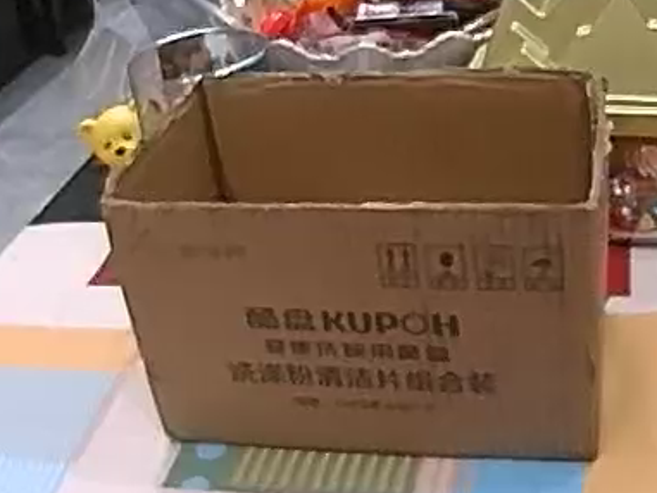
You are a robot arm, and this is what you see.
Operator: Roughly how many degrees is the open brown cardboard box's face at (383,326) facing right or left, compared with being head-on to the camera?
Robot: left by 15°
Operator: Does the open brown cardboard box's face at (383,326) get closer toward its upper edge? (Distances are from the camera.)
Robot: yes
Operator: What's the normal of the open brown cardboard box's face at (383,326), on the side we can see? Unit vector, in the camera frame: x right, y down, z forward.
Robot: [-0.25, 0.52, -0.82]
